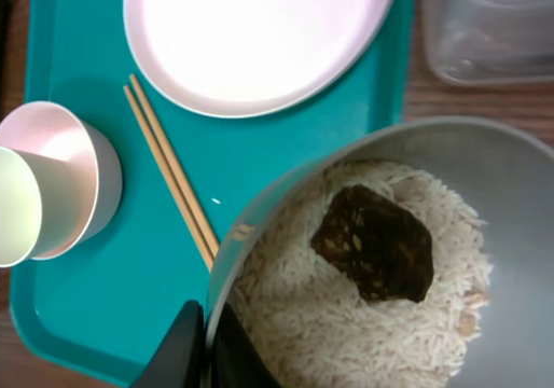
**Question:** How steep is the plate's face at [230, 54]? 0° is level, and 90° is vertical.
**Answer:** 3 degrees

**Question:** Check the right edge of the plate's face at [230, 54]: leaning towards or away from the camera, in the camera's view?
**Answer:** towards

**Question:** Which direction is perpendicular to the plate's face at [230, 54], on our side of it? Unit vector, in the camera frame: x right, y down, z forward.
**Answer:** [-0.15, -0.02, -0.99]

